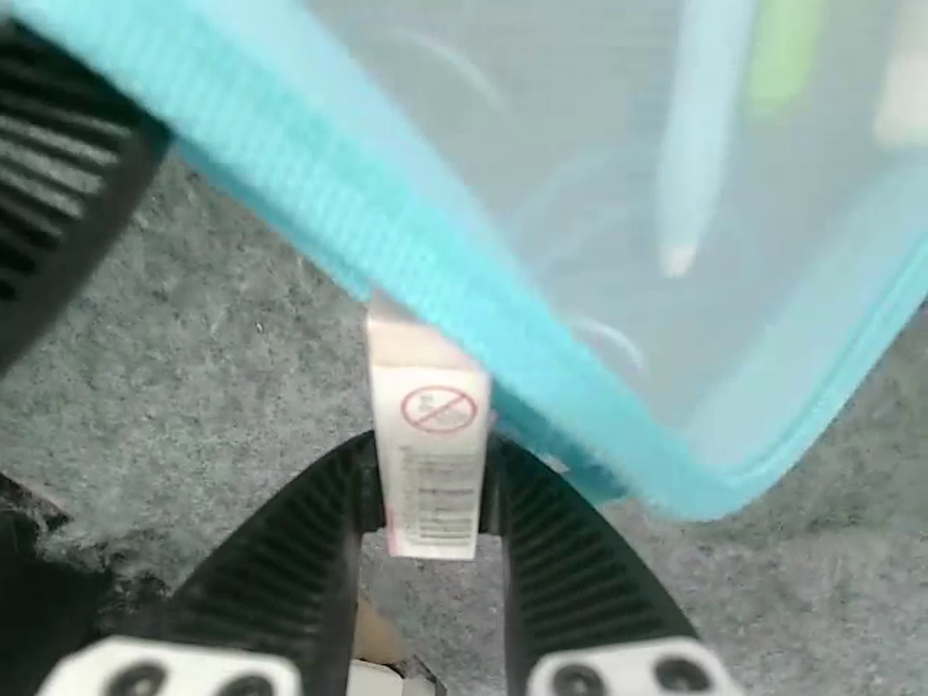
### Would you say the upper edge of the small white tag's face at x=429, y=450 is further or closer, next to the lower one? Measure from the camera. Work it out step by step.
Normal (right, down, forward): x=-0.04, y=0.67, z=-0.74
Result: closer

